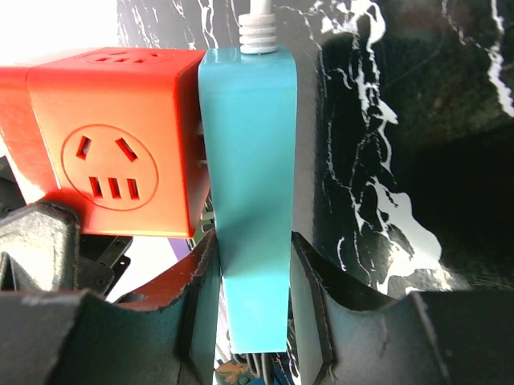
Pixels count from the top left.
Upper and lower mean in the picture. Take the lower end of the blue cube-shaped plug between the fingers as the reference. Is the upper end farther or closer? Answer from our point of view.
closer
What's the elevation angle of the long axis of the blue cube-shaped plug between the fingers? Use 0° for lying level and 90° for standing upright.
0 degrees
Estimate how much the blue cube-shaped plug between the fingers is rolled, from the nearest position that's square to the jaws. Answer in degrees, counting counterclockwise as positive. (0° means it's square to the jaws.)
1
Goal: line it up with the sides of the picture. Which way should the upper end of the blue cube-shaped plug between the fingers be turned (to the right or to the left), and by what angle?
turn it right by 3 degrees
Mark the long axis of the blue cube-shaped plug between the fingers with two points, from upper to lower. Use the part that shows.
x=245, y=47 and x=260, y=352
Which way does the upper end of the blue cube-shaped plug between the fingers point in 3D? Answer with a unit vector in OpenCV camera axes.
x=-0.03, y=-0.82, z=-0.57
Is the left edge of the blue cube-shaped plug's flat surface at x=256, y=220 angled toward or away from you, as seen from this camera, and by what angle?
toward by 4 degrees
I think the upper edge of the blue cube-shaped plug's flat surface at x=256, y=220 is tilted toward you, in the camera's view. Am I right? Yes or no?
yes
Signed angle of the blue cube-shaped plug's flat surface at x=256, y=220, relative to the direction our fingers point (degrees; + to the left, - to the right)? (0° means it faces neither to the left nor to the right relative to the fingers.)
-4
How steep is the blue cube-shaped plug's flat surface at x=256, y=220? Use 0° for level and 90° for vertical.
64 degrees
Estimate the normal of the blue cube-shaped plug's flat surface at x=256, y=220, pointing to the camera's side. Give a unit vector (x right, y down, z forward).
x=0.06, y=0.57, z=-0.82
